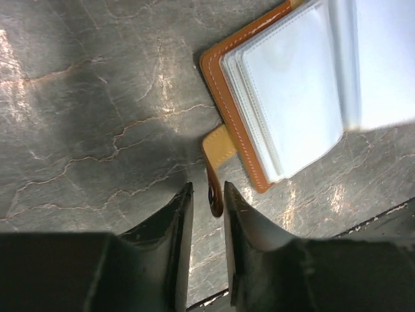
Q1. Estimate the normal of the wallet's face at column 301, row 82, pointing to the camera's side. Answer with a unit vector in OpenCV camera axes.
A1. (0.42, 0.39, -0.82)

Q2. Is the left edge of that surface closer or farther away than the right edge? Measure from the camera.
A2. Closer

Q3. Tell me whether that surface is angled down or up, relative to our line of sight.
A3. Down

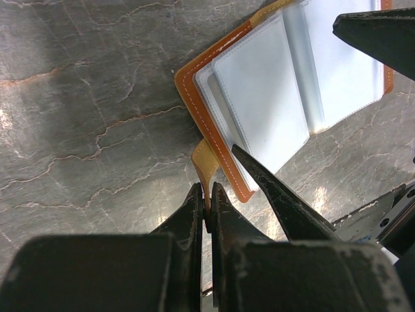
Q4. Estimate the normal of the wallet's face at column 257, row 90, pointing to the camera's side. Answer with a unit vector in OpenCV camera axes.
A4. (0.53, 0.28, -0.80)

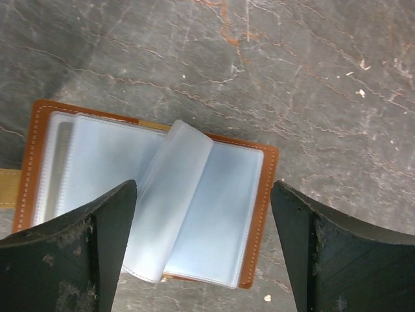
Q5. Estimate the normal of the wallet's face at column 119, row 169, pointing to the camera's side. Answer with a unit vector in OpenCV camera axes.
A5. (0.21, 0.12, -0.97)

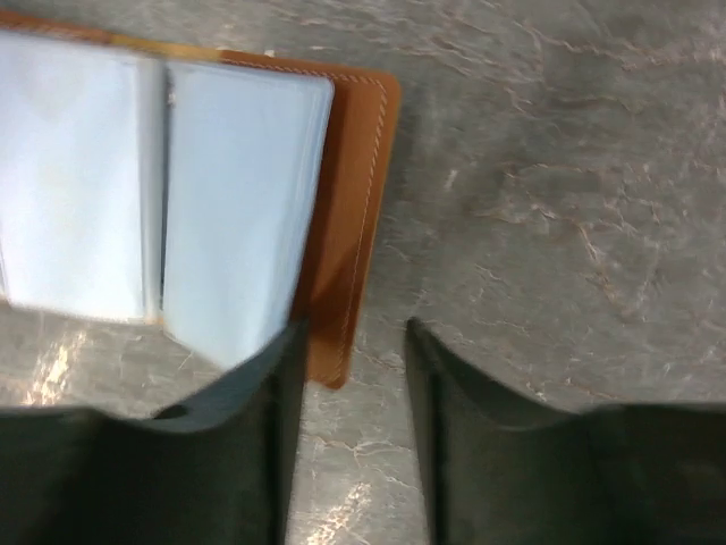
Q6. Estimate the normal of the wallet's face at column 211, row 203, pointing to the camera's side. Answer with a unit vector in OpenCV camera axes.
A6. (-0.29, 0.24, -0.93)

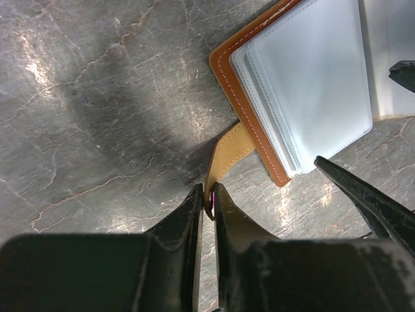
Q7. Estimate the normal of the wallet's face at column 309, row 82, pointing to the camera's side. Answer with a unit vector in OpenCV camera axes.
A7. (0.30, 0.49, -0.82)

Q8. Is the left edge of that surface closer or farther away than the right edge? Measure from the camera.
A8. Closer

